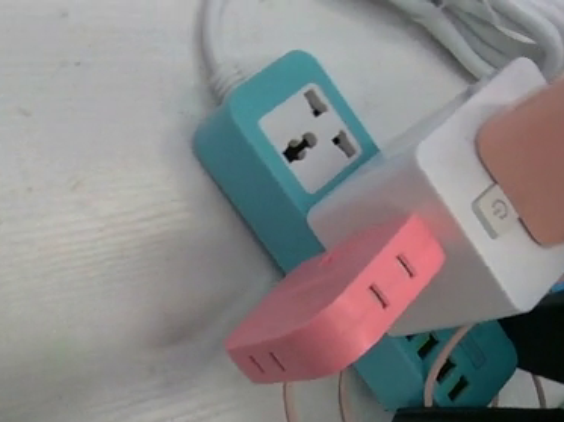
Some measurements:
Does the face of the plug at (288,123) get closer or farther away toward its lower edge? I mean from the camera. closer
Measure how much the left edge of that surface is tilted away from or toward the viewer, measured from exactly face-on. 31 degrees toward the viewer
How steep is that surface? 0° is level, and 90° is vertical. 12 degrees
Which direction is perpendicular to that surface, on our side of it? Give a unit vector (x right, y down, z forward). [0.45, -0.36, -0.82]
